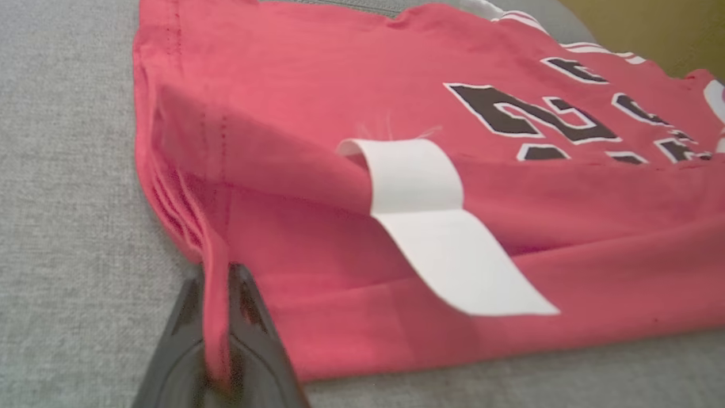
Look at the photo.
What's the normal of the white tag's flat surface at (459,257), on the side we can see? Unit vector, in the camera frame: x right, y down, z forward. x=0.26, y=-0.74, z=-0.62
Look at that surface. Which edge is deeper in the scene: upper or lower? The upper edge.
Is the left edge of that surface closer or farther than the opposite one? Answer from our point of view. Closer.
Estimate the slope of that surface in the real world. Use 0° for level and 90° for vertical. 9 degrees.
